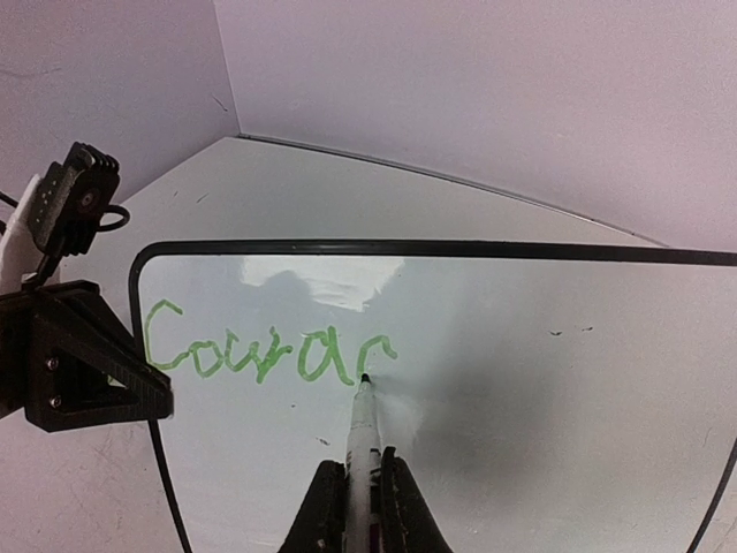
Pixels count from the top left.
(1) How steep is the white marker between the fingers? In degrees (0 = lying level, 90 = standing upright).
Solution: 35°
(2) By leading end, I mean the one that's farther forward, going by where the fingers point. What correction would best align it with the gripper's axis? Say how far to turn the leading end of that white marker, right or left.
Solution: turn it 1° left
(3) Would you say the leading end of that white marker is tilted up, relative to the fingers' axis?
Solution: no
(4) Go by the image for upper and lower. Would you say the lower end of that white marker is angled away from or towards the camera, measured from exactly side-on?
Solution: towards
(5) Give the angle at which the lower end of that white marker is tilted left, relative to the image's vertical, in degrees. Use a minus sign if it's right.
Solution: 1
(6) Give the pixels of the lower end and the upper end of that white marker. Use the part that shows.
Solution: (361, 552) and (364, 373)
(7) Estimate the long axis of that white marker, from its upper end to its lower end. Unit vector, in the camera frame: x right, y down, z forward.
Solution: x=0.01, y=0.14, z=-0.99
